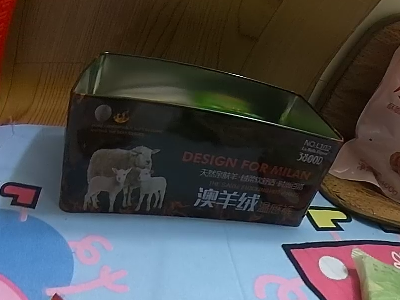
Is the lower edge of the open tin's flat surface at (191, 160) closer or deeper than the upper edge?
Deeper
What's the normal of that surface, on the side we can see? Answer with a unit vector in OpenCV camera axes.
[0.14, 0.44, -0.89]
